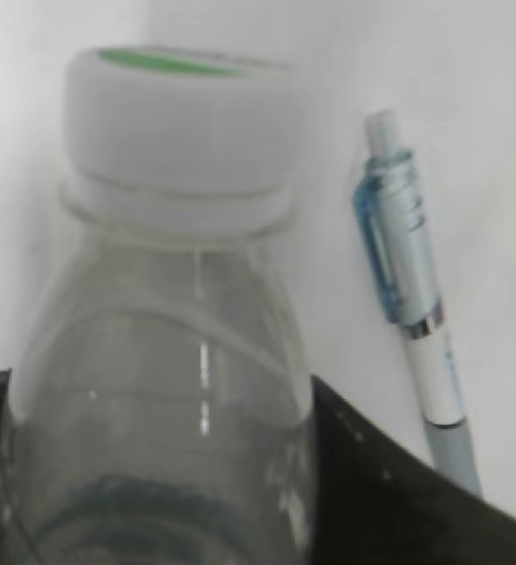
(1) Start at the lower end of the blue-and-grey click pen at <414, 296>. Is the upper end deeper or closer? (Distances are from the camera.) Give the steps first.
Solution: Ends: upper <369, 115>; lower <463, 495>
Axis, lower to upper (right, down, forward): (-0.29, -0.86, -0.43)
Result: Closer.
